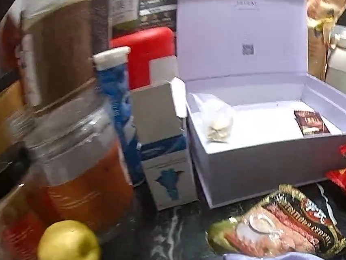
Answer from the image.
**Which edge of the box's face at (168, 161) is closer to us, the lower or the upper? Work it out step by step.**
Normal (right, down, forward): x=0.06, y=0.43, z=-0.90
Result: upper

